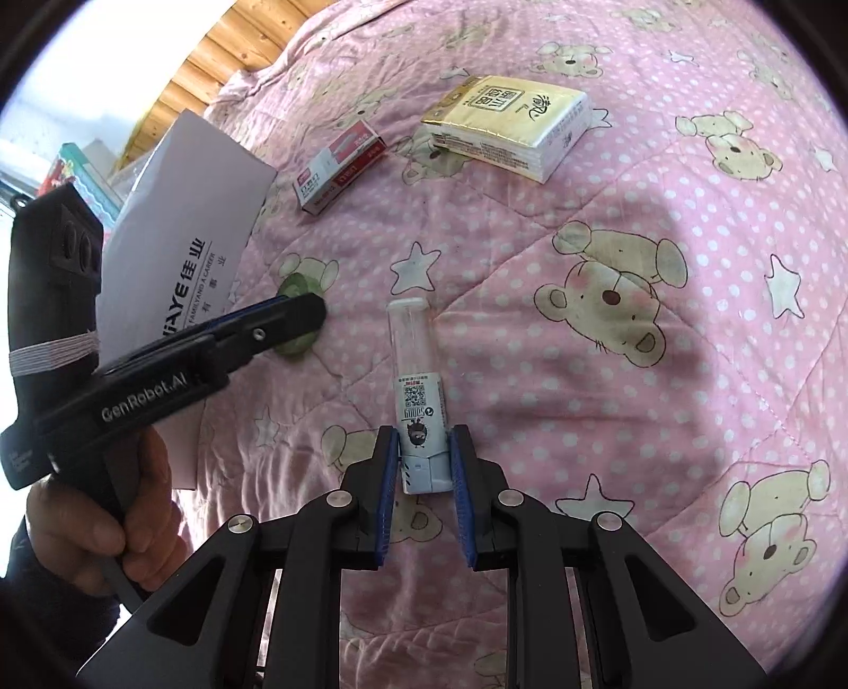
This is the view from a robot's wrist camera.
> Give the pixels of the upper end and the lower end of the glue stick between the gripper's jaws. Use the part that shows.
(407, 298) and (428, 493)
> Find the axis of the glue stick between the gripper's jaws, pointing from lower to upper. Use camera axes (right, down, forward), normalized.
x=-0.11, y=-0.91, z=0.39
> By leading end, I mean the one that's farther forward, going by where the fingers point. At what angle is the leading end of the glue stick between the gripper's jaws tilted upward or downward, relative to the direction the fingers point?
53 degrees up
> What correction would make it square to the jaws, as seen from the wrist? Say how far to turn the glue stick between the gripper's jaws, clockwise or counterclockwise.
turn it 8 degrees CW
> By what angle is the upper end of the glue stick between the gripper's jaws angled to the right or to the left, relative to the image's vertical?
6 degrees left
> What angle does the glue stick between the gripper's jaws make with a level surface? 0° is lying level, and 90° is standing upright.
3 degrees
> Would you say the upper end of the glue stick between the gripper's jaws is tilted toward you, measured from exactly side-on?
no
